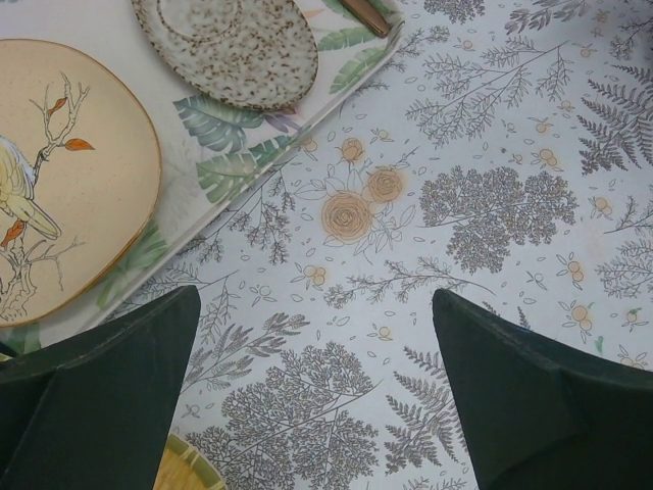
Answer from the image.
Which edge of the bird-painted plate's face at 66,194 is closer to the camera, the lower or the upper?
The lower edge

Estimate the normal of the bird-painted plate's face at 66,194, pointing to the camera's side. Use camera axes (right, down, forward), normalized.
[0.03, -0.17, -0.99]

